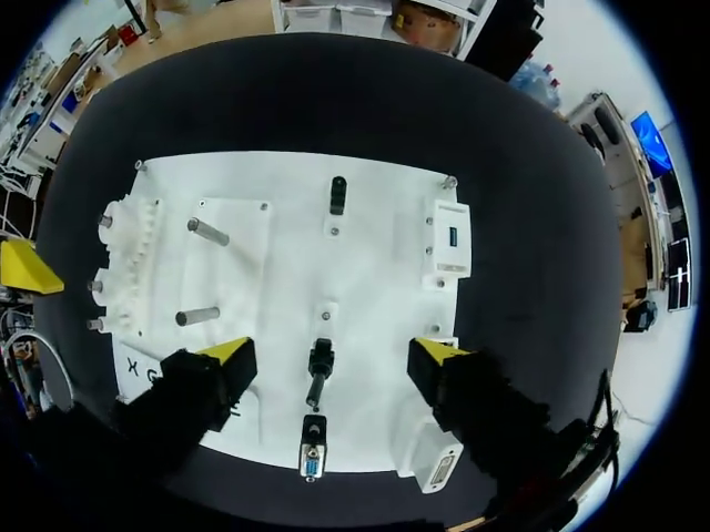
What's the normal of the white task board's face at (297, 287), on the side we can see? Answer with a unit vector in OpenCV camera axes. (0.12, -0.09, -0.99)
